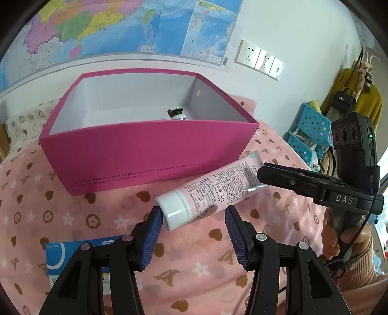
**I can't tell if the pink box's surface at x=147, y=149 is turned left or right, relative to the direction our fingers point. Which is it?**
right

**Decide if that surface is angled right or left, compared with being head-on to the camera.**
right

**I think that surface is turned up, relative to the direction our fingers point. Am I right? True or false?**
false

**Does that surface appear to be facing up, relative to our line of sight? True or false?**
false

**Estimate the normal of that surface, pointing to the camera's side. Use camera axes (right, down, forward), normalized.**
x=0.38, y=0.71, z=-0.59

